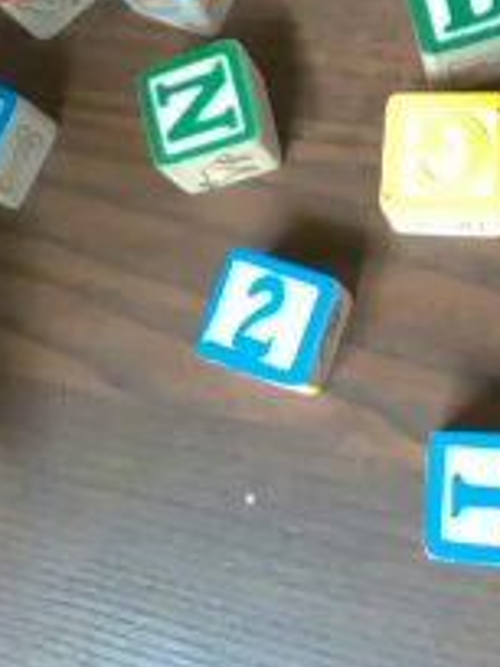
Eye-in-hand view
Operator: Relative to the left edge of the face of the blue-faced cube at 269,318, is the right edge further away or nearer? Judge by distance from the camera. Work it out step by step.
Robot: Normal (right, down, forward): (-0.22, -0.11, -0.97)
Result: nearer
